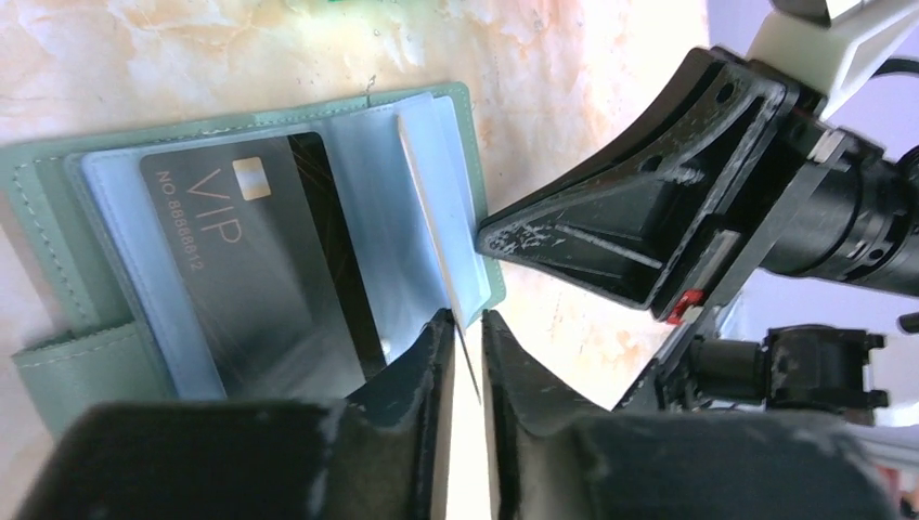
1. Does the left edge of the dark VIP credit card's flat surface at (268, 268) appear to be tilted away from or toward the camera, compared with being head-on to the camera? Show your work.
Normal (right, down, forward): x=0.76, y=-0.05, z=-0.65
Result: Toward the camera
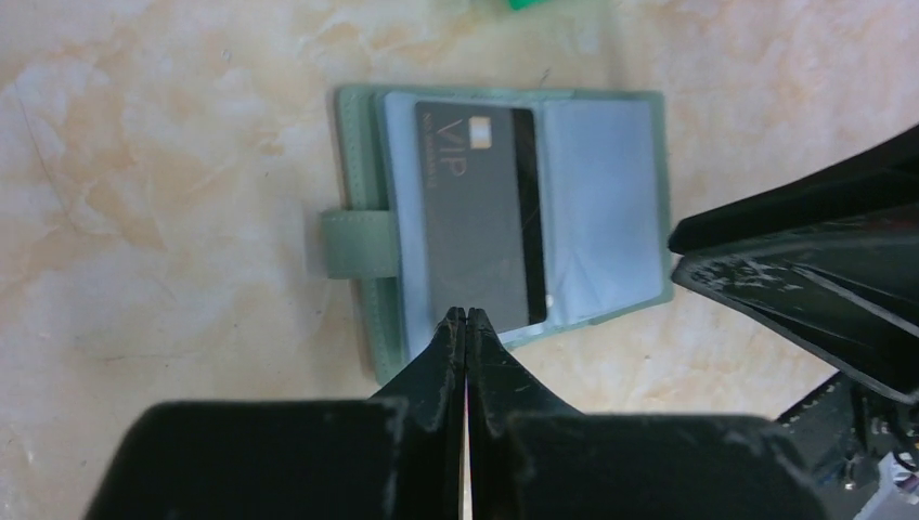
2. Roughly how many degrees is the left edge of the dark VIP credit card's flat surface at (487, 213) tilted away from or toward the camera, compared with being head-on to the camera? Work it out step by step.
Normal (right, down, forward): x=0.52, y=0.05, z=-0.85
Result: 35° toward the camera
